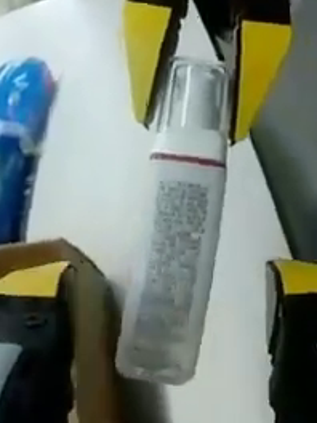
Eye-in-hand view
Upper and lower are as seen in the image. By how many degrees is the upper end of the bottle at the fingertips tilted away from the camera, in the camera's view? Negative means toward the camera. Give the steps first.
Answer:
Ends: upper (x=200, y=60); lower (x=157, y=382)
Axis, lower to upper (right, down, forward): (0.14, -0.99, 0.10)
Result: 5
